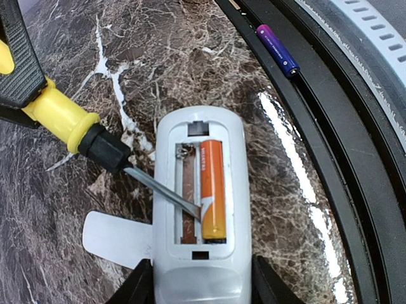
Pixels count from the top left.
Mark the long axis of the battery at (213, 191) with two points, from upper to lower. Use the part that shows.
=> (210, 140) and (215, 243)
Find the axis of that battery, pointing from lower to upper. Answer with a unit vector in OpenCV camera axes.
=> [-0.04, -0.93, 0.37]
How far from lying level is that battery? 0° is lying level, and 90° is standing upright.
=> 4°
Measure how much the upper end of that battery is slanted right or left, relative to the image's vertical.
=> left by 3°
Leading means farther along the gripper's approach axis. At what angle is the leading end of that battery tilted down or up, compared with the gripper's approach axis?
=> up by 44°
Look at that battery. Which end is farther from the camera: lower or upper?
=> upper
